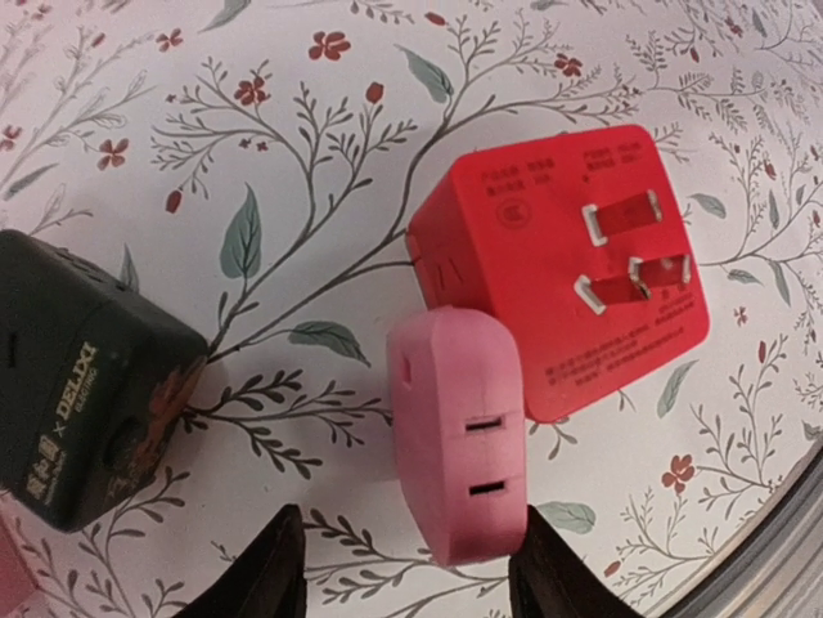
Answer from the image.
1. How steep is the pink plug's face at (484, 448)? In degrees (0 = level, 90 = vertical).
3 degrees
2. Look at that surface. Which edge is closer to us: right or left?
the left edge
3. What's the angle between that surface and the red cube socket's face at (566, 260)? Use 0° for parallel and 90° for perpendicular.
2 degrees
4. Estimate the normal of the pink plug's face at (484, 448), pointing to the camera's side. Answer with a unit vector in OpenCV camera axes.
x=0.15, y=-0.06, z=-0.99
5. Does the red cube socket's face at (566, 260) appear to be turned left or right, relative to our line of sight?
right
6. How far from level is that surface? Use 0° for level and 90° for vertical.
4 degrees
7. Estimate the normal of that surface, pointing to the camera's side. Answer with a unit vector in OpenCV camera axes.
x=0.19, y=-0.04, z=-0.98
